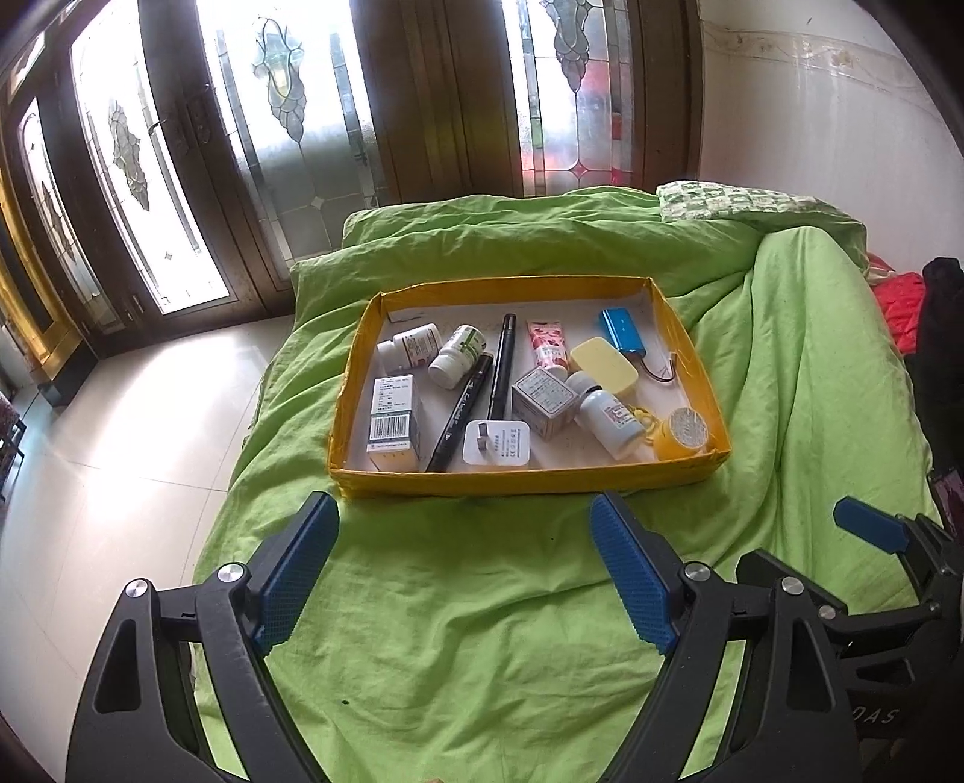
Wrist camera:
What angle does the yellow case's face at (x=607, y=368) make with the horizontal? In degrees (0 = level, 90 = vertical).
7 degrees
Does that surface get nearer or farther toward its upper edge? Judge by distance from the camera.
Farther
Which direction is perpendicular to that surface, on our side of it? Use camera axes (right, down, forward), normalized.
x=-0.04, y=-0.59, z=-0.81
